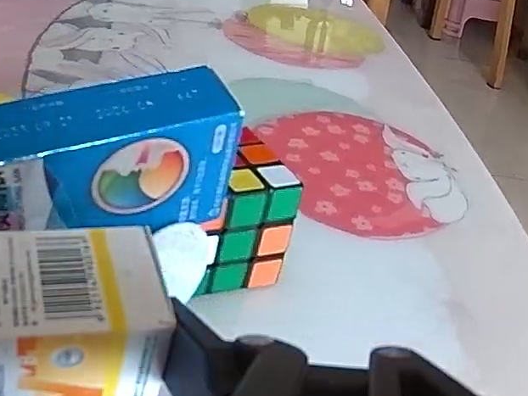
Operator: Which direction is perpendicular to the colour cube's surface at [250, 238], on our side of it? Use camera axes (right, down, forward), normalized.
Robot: [0.41, 0.53, -0.74]
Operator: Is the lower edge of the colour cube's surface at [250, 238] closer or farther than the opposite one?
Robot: Farther
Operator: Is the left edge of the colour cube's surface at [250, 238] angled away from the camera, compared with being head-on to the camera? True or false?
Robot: False
